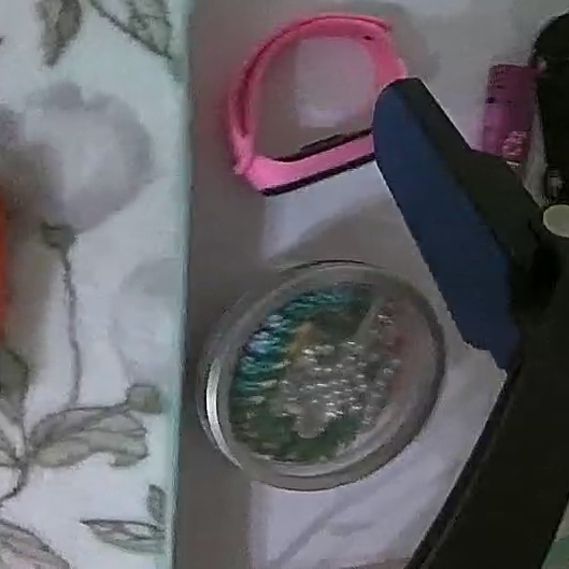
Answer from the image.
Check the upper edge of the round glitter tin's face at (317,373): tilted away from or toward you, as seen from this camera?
toward me
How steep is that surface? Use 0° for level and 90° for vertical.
11 degrees
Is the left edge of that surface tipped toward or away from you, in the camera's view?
toward me
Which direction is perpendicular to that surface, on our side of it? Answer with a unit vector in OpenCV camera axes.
(0.46, 0.19, -0.87)
